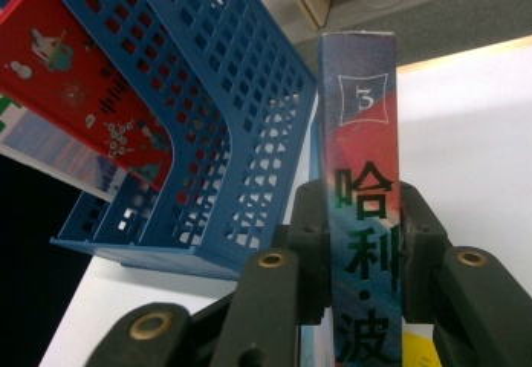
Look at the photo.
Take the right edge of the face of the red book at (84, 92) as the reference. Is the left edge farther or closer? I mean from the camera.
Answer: closer
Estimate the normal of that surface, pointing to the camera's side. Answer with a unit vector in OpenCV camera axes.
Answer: x=0.85, y=0.11, z=-0.52
